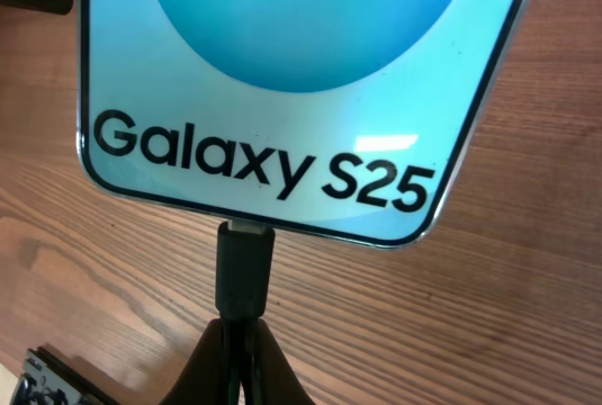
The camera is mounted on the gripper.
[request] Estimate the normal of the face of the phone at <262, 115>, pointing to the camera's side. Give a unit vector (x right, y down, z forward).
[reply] [0.04, 0.33, -0.94]
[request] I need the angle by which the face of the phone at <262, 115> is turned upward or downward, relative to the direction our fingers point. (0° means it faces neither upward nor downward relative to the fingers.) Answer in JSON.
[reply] {"direction": "up", "degrees": 5}
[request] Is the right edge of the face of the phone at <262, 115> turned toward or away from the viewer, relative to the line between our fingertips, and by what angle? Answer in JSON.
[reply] {"direction": "toward", "degrees": 6}
